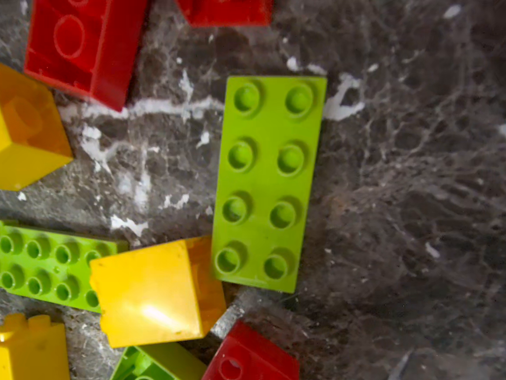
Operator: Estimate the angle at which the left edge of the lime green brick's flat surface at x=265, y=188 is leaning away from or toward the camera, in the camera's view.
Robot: away by 8°
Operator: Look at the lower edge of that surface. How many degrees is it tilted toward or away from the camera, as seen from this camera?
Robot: toward by 5°
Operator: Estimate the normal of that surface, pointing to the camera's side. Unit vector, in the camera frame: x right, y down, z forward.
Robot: [-0.17, -0.08, -0.98]
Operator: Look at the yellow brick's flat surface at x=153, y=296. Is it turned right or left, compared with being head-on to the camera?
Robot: left
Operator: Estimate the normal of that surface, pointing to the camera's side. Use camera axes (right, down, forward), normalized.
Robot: [-0.15, -0.05, -0.99]
